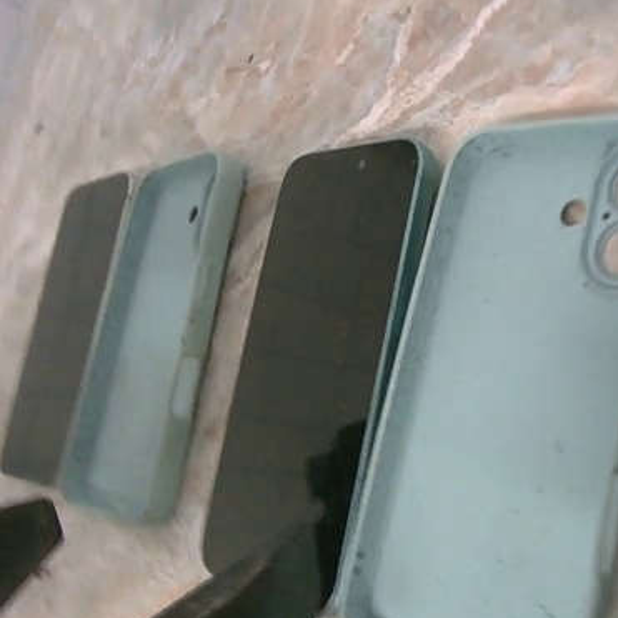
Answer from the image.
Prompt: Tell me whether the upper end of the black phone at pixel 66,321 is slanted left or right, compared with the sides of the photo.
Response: right

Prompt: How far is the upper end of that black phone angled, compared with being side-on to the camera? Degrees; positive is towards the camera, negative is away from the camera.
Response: -6

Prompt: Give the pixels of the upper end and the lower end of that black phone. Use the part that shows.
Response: 104,168 and 26,483

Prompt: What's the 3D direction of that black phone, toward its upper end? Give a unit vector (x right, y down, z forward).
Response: (0.16, -0.97, 0.17)

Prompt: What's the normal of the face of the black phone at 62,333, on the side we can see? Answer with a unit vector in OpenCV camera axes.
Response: (-0.76, -0.23, -0.61)

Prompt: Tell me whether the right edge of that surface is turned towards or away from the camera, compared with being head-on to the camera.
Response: towards the camera

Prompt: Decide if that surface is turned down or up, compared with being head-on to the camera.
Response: up

